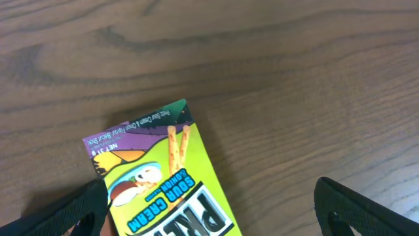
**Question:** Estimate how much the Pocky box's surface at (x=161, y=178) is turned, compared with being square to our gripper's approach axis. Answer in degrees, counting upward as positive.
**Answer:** 33

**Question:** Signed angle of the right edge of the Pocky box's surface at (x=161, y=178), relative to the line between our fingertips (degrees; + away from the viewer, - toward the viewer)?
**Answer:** 5

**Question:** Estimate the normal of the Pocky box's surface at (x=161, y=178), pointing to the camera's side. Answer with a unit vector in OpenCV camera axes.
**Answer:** x=0.09, y=-0.14, z=-0.99

